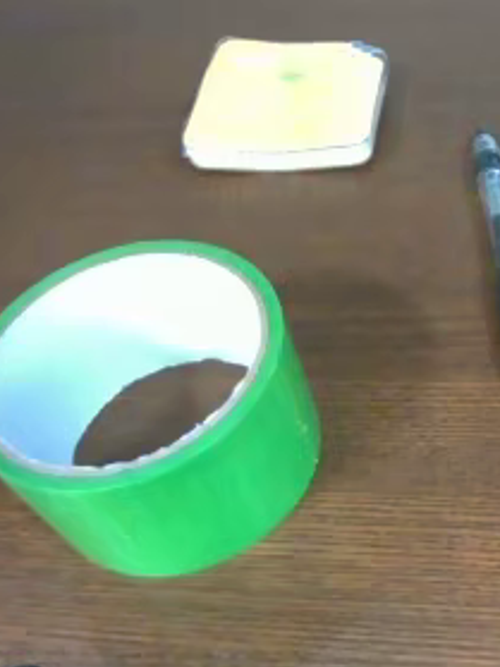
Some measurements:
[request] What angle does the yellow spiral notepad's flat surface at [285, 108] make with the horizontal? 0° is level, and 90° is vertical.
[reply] 2°.
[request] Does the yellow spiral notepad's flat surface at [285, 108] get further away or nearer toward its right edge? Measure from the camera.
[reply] Nearer.
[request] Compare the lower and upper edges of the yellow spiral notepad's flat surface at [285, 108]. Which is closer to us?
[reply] The lower edge.
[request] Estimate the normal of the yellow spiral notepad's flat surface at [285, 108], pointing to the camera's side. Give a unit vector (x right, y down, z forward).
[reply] x=-0.27, y=-0.64, z=-0.72
